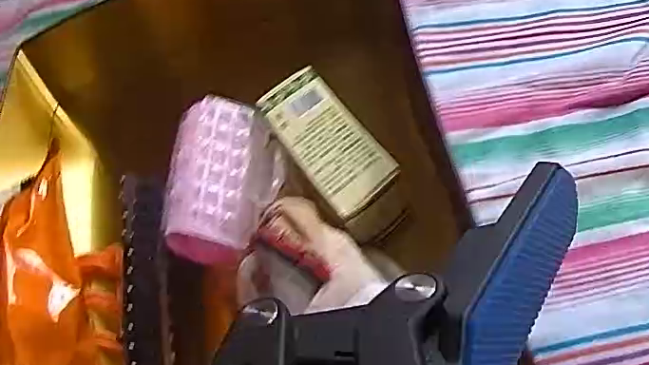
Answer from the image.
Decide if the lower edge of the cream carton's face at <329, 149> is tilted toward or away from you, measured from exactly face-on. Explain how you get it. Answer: Normal (right, down, forward): (-0.26, -0.51, -0.82)
Result: Toward.
